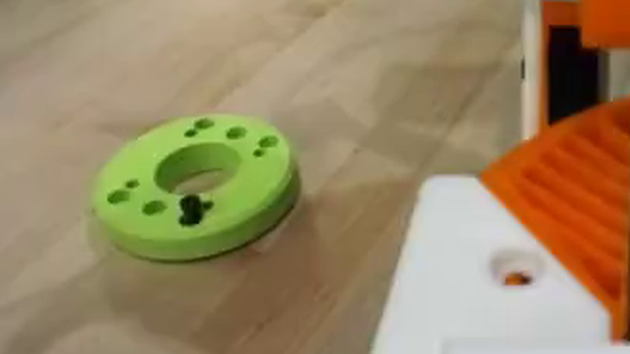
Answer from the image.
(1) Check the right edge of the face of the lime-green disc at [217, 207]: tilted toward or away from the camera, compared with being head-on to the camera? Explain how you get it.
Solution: Normal (right, down, forward): x=-0.14, y=-0.71, z=-0.69
Result: Toward the camera.
